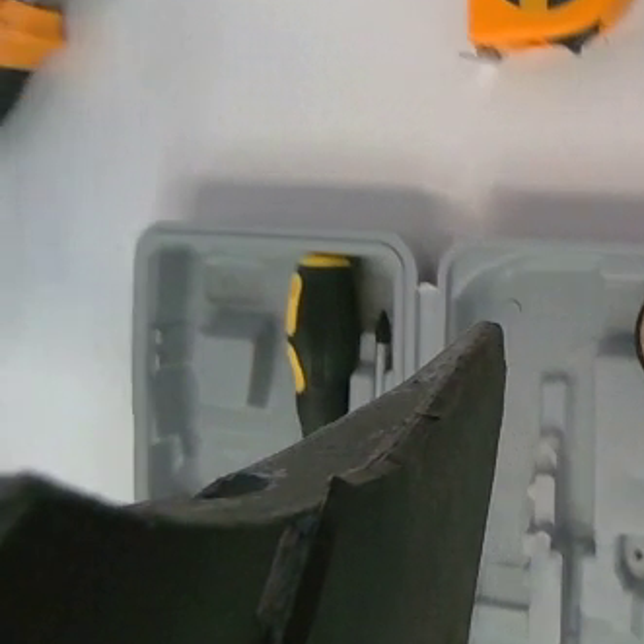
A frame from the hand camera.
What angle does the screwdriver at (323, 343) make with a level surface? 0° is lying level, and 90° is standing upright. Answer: 1°.
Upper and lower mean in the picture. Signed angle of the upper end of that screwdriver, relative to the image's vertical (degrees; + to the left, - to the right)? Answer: -1
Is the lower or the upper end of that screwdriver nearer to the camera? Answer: Upper.
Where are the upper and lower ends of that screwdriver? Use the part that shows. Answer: (325, 253) and (321, 434)
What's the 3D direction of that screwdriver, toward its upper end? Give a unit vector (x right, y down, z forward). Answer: (0.00, -0.99, -0.14)
